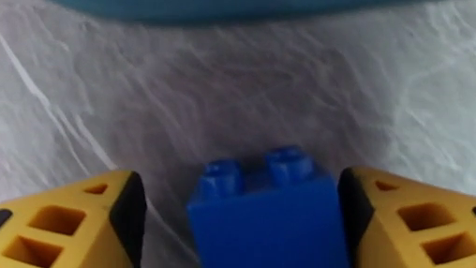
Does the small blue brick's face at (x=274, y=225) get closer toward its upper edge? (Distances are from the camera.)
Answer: yep
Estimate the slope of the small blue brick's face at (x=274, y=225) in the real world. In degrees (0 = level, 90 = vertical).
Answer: 3 deg
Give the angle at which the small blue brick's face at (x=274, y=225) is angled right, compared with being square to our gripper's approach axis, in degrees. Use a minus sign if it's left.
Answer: 2
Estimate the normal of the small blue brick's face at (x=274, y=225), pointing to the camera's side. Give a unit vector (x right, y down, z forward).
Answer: [0.02, 0.07, -1.00]
